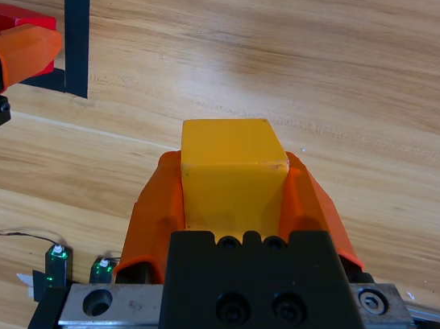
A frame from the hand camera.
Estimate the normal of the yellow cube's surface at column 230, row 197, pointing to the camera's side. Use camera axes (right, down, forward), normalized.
[0.04, 0.52, -0.85]

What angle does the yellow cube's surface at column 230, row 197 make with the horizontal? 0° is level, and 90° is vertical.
9 degrees.

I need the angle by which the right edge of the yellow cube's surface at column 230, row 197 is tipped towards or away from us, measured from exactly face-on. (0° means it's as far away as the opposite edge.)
Away from us by 4 degrees.

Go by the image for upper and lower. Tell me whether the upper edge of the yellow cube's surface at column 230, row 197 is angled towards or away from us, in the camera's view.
Towards us.

